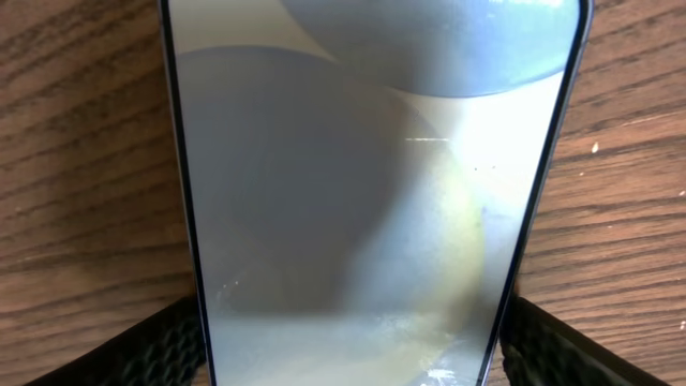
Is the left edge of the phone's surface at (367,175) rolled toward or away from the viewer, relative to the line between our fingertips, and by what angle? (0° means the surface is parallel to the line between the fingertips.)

0°

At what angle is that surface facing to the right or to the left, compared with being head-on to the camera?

4° to the right

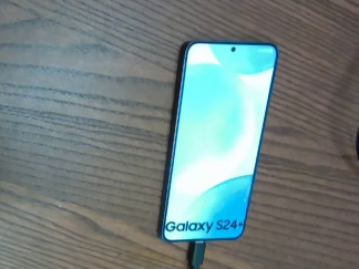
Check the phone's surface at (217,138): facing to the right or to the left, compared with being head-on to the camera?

To the right

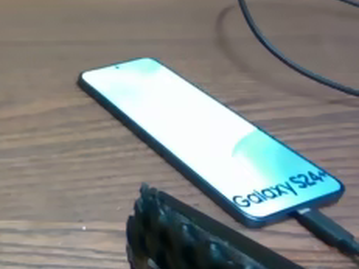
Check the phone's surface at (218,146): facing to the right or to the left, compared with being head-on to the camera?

To the right

